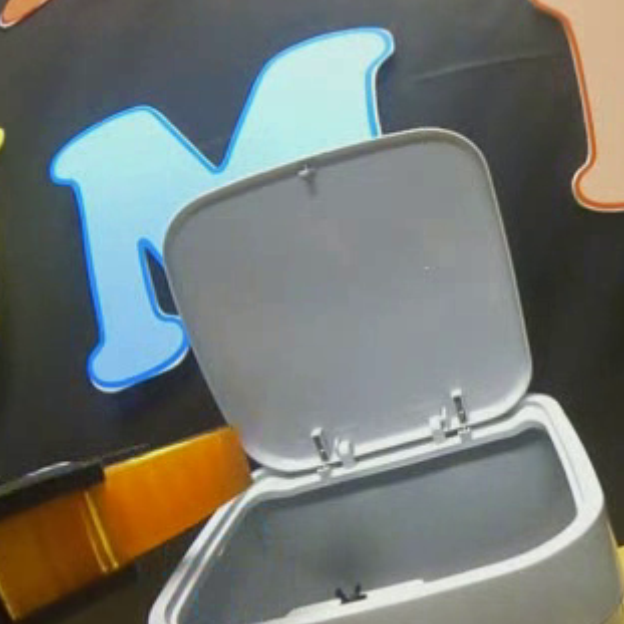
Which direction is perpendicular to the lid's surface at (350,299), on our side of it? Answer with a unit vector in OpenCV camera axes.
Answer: [-0.22, 0.20, -0.96]
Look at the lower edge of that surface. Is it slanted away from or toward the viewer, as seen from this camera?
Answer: away from the viewer
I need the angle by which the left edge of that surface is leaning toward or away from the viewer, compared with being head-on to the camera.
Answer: away from the viewer by 9°
